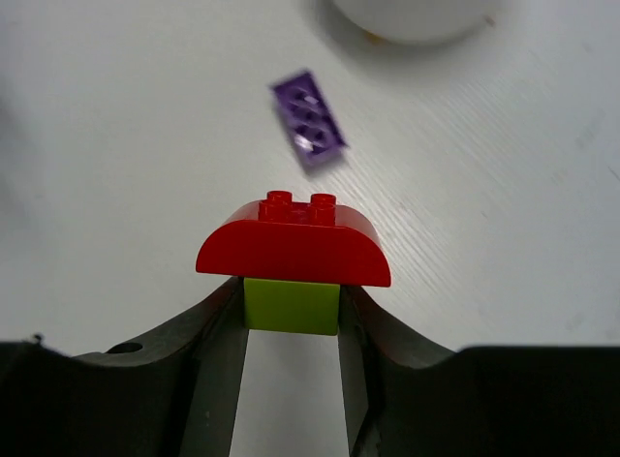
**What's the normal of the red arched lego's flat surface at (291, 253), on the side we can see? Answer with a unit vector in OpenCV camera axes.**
(-0.02, 0.23, -0.97)

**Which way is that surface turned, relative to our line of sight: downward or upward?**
down

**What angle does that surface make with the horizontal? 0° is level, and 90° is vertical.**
20°

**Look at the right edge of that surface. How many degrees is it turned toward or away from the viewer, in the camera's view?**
4° toward

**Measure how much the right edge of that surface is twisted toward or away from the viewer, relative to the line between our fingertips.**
1° toward

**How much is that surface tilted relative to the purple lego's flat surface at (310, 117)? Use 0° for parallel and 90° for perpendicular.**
20°

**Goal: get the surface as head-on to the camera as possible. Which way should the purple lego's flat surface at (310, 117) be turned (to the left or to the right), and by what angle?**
turn it 3° right

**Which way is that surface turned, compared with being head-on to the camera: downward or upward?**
up

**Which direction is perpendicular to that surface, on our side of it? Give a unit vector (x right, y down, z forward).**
(-0.05, -0.11, -0.99)

